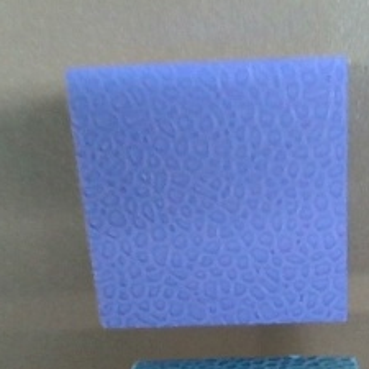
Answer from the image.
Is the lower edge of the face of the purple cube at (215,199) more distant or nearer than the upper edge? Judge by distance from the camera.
More distant
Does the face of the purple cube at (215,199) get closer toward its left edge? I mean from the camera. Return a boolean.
False
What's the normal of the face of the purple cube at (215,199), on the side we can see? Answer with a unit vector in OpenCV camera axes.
x=-0.19, y=0.15, z=-0.97
